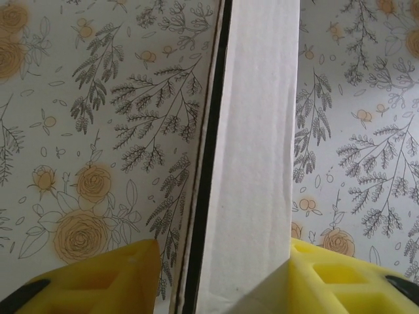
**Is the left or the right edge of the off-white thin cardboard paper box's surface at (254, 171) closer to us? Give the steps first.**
Normal (right, down, forward): [0.14, -0.24, -0.96]
Result: The left edge

